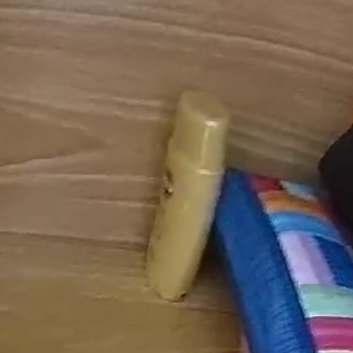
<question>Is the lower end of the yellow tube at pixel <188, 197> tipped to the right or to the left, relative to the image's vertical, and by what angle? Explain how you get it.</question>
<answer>Ends: lower <164, 300>; upper <206, 92>
Result: 11° left</answer>
